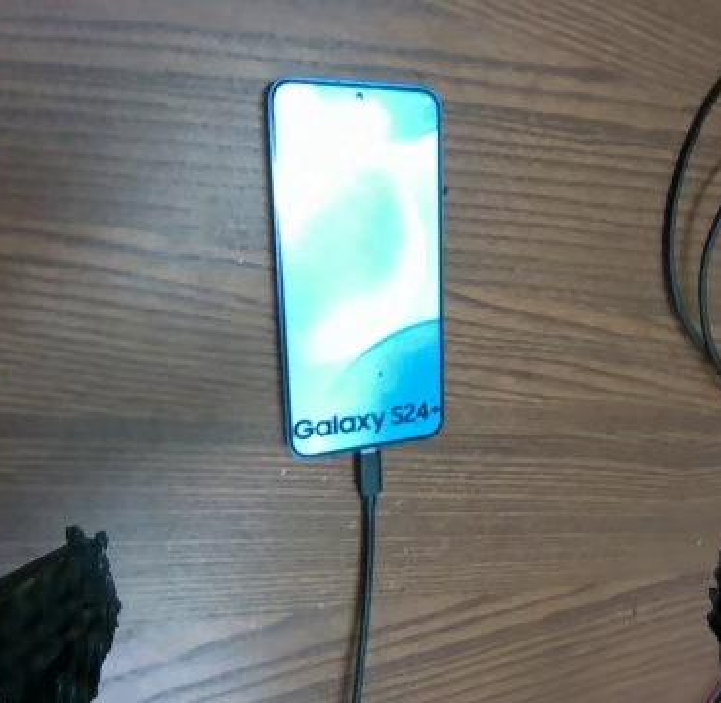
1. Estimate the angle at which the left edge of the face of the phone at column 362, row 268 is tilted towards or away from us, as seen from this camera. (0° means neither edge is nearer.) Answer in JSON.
{"direction": "towards", "degrees": 19}
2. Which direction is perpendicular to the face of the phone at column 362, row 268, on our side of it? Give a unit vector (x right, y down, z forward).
[0.33, 0.18, -0.93]
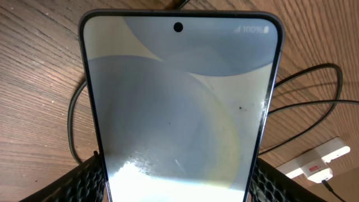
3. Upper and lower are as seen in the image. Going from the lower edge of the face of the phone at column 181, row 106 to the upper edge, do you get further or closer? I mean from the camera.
Closer.
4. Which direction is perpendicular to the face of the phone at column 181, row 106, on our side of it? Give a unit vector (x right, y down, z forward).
[-0.05, 0.39, -0.92]
